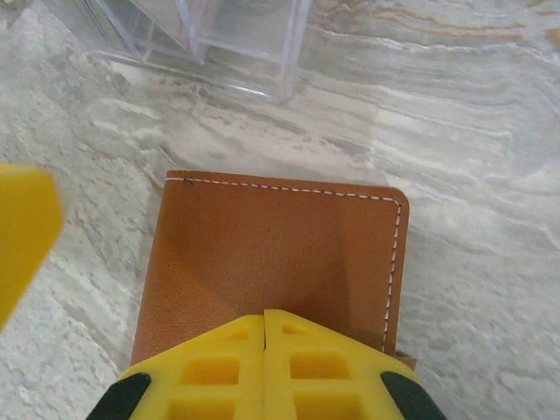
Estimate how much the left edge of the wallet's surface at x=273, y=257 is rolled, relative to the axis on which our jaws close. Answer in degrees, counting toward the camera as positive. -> -16
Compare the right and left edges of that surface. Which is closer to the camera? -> The right edge.
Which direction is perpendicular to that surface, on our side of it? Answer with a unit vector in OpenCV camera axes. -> [-0.23, -0.08, -0.97]
